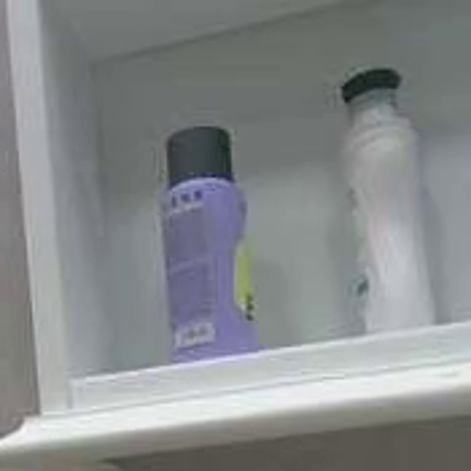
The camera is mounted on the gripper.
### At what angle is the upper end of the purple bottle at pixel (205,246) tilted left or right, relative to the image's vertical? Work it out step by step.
Ends: upper (196,127); lower (214,358)
Result: 4 degrees left.

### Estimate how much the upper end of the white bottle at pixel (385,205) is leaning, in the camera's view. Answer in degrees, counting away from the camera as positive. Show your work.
Ends: upper (370,69); lower (399,330)
Axis, lower to upper (right, down, forward): x=-0.13, y=-0.93, z=0.34
Result: 20

